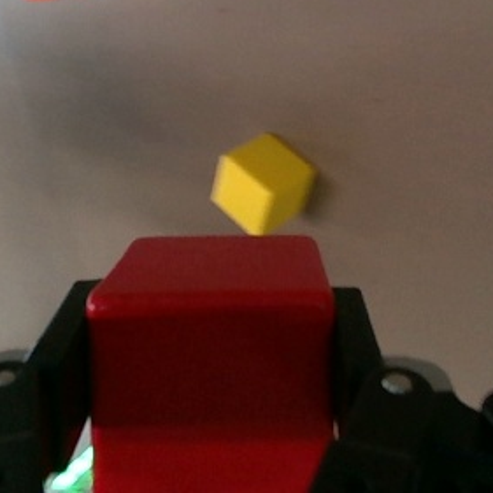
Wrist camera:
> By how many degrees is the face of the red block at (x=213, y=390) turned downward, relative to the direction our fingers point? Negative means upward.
-4
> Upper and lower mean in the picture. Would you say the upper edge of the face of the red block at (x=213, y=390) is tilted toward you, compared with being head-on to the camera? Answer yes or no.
Yes.
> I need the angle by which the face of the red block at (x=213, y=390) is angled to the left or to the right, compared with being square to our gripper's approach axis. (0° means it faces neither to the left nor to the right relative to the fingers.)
Left by 1°.
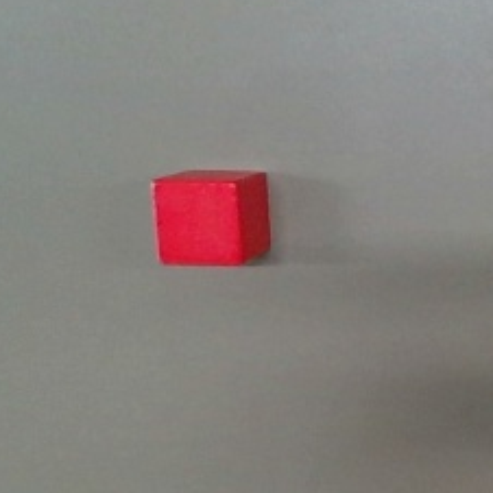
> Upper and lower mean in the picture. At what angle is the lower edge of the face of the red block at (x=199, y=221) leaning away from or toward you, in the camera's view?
Away by 8°.
